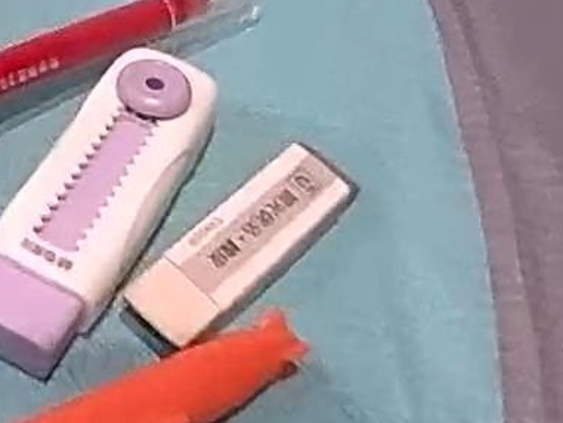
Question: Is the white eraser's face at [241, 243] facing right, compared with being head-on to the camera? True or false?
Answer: True

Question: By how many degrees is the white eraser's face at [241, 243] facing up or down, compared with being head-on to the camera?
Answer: 35 degrees up

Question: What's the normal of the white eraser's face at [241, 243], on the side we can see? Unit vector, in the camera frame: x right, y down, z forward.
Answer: (0.29, -0.58, -0.76)

